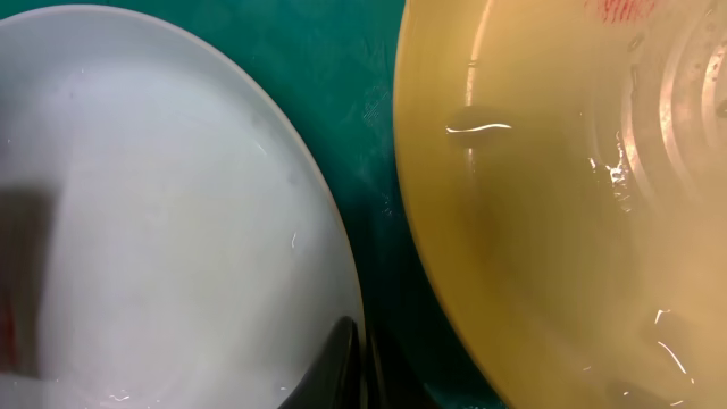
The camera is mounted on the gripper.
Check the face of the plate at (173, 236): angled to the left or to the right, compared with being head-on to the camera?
left
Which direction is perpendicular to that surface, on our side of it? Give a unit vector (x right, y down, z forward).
[-0.23, 0.02, -0.97]
